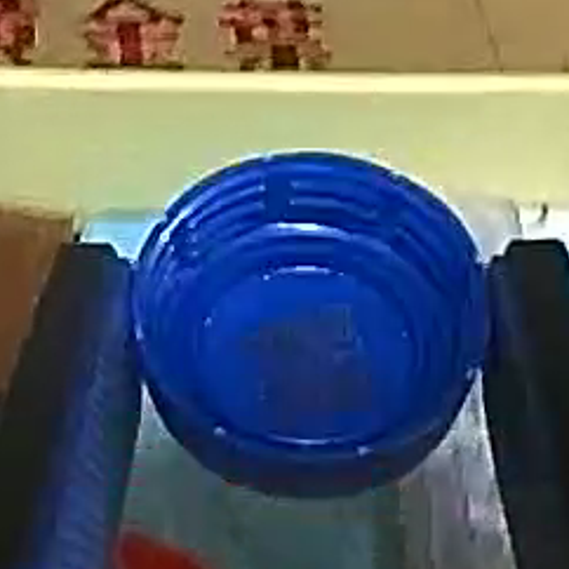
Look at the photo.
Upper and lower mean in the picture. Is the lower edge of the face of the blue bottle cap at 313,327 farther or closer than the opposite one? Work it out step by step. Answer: Normal (right, down, forward): [0.02, -0.18, -0.98]
Result: closer
